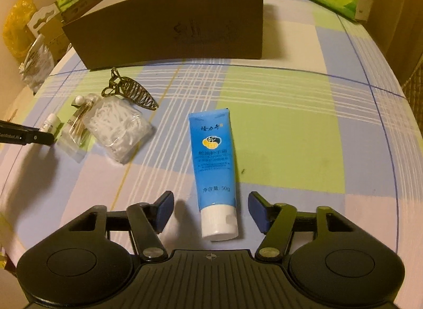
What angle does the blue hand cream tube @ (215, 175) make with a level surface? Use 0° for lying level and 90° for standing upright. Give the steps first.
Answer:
Ends: lower (220, 240); upper (210, 109)
Axis, upper to lower (right, down, forward): (0.05, 0.80, -0.59)
Up: (-0.13, -0.46, -0.88)
Result: 8°
